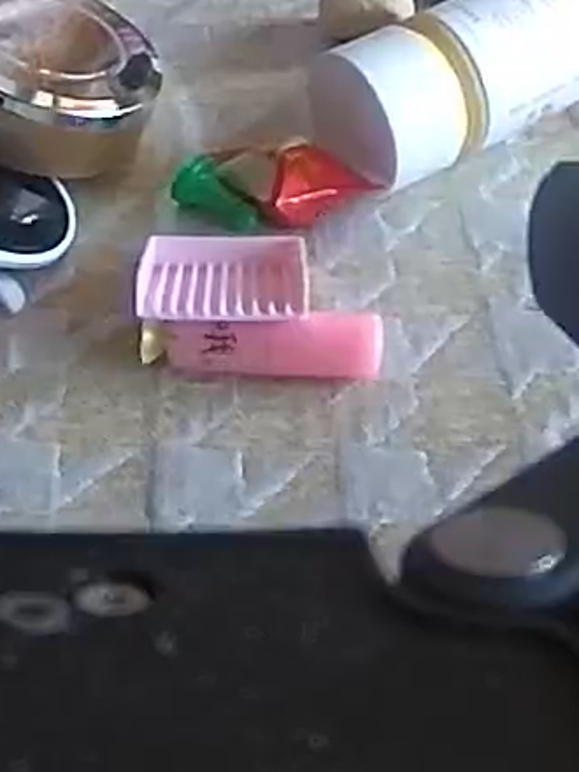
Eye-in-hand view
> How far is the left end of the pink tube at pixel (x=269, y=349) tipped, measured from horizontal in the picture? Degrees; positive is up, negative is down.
-2
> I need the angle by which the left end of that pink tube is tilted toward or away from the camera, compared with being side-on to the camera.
away from the camera by 3 degrees
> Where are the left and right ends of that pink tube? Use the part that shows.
(x=155, y=353) and (x=383, y=344)
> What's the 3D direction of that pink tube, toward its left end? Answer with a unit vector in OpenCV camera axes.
[-1.00, 0.03, 0.04]
